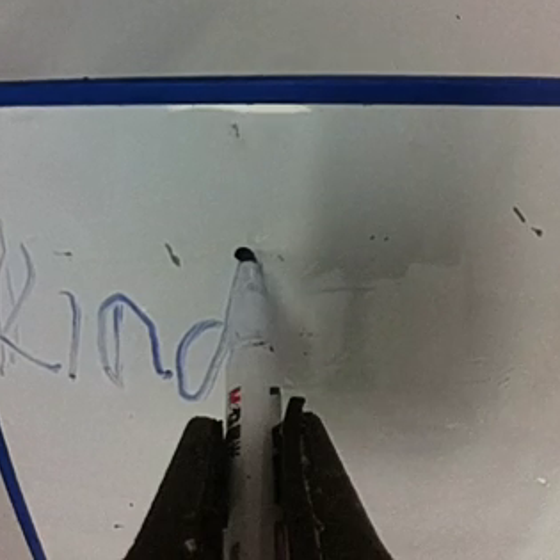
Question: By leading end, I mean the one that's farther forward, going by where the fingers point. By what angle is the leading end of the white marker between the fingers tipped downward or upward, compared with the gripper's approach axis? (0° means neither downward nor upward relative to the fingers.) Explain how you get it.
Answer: Ends: upper (x=254, y=249); lower (x=248, y=559)
Axis, lower to upper (right, down, forward): [-0.03, -0.51, 0.86]
Fingers: [-0.04, -0.64, 0.76]
Result: down by 9 deg

